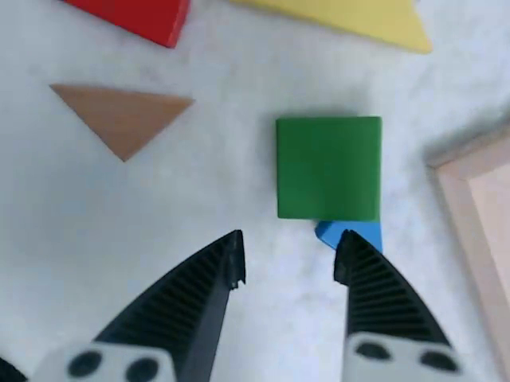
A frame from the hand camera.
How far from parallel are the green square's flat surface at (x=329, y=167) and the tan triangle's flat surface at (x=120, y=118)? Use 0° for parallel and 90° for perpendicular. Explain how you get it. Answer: Normal (right, down, forward): [-0.15, 0.11, -0.98]
Other normal: [-0.04, 0.38, -0.92]
Result: 17°.
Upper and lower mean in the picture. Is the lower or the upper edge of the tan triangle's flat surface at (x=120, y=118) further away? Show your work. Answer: Normal (right, down, forward): [-0.04, 0.38, -0.92]
Result: Lower.
